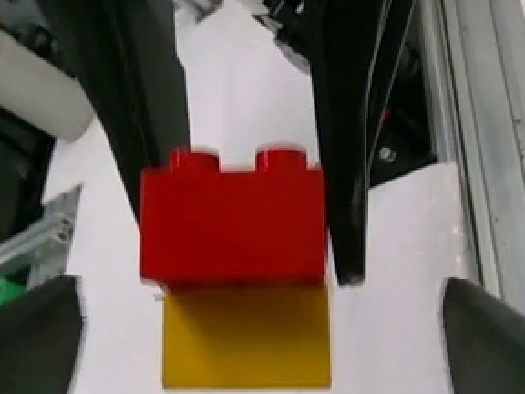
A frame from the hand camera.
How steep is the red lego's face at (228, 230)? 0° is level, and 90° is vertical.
39 deg.
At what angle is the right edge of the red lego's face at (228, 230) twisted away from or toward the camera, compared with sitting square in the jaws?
4 deg toward the camera.
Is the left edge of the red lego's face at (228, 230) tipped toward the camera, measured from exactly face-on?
No.
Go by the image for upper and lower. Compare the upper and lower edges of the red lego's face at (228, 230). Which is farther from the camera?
The upper edge.
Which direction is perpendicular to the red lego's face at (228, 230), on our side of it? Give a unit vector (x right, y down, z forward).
[-0.11, -0.31, -0.95]
